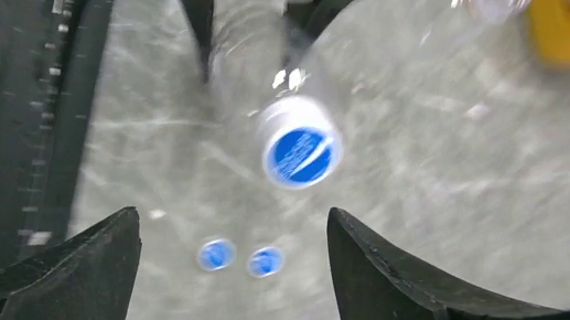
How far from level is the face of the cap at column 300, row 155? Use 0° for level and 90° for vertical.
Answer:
20 deg
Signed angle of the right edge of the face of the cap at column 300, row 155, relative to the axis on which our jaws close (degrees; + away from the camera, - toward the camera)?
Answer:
10
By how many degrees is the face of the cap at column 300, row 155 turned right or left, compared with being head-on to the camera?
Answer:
Right by 16 deg
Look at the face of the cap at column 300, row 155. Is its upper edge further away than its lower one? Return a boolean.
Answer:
False
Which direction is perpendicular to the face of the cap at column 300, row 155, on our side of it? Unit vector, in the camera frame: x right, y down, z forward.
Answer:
x=0.23, y=0.36, z=-0.90
